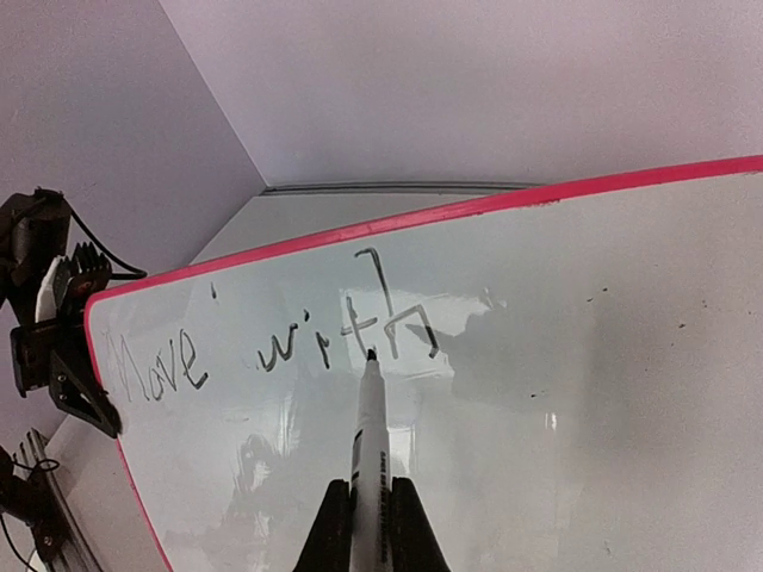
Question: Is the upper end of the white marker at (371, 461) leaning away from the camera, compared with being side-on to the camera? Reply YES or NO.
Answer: YES

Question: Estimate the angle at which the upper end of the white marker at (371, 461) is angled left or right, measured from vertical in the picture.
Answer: right by 2°

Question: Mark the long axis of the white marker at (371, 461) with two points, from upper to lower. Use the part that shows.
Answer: (375, 351) and (368, 571)

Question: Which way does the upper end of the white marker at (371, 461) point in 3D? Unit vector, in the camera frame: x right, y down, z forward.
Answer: [0.00, -0.32, 0.95]

